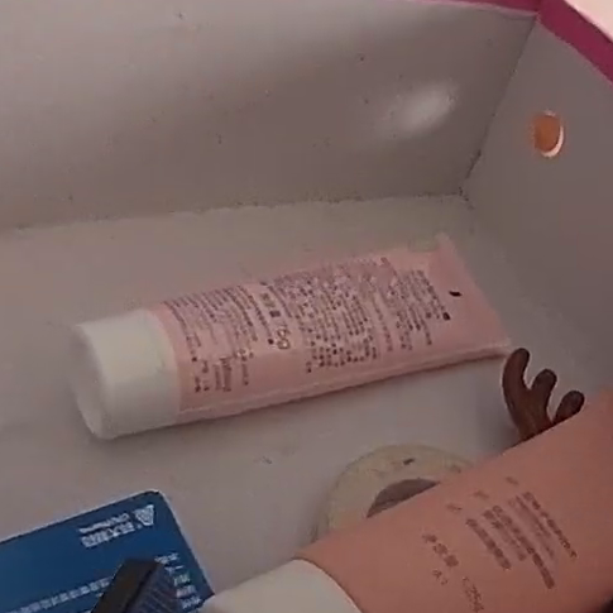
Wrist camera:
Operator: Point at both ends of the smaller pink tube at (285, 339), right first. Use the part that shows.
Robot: (497, 287) and (73, 395)
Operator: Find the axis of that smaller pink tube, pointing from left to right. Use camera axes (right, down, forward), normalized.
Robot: x=0.81, y=-0.18, z=0.55
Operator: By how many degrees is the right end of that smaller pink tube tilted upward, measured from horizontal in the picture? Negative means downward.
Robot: 14
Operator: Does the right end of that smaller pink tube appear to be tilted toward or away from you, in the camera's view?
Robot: Away from me.
